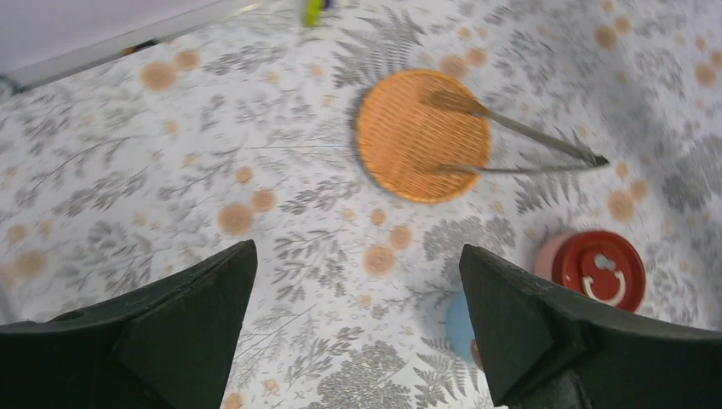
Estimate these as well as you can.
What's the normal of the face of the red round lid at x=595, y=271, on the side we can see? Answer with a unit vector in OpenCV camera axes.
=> [0.14, -0.14, -0.98]
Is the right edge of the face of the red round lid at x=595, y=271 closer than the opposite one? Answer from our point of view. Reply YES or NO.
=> NO
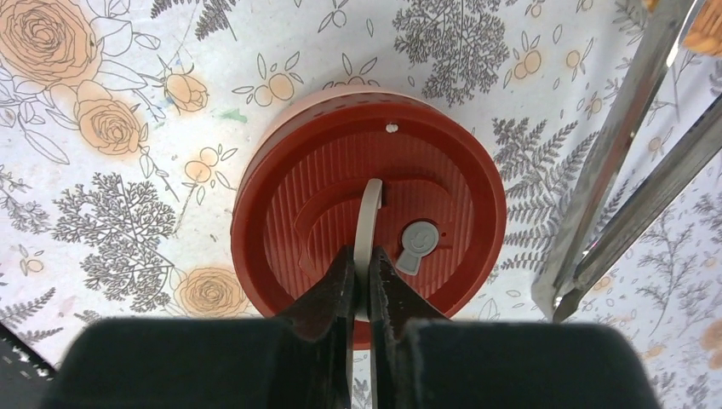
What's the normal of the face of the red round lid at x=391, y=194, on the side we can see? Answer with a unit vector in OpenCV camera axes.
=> [0.27, 0.34, -0.90]
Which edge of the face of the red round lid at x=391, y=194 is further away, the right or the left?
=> Right
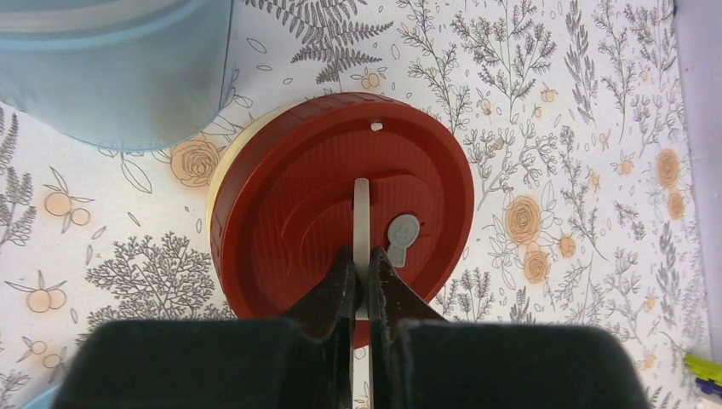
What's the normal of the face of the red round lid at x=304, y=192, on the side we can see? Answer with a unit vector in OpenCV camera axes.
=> [0.45, 0.37, -0.81]
